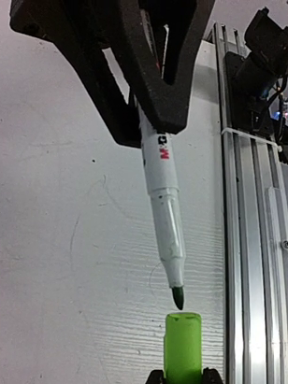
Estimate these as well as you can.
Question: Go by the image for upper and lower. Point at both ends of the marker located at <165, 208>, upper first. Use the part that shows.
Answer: <151, 106> and <180, 309>

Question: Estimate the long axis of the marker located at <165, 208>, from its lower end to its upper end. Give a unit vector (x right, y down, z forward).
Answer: (-0.13, -0.97, 0.21)

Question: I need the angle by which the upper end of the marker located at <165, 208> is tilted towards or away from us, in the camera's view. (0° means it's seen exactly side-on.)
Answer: 10° away from us.

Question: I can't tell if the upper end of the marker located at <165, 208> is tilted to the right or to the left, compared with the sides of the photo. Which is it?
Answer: To the left.

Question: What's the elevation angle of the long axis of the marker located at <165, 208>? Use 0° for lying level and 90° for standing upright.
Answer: 16°.

